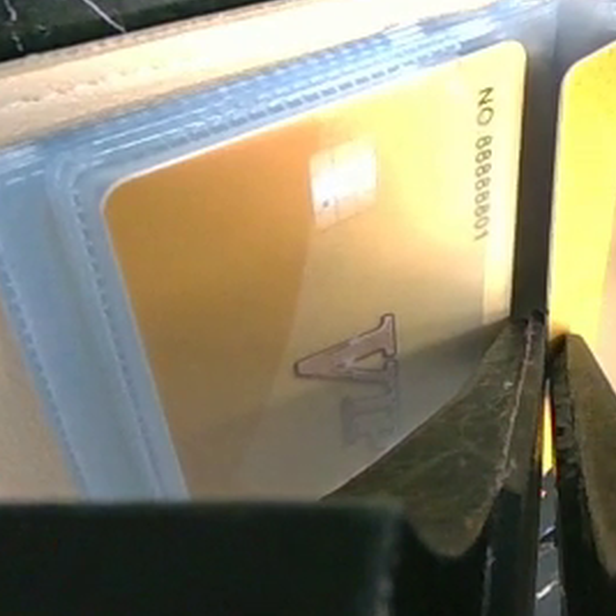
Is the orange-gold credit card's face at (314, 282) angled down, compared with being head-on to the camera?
yes

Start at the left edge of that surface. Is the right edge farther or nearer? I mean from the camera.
farther

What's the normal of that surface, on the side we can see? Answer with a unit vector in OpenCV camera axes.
[0.47, 0.54, -0.70]

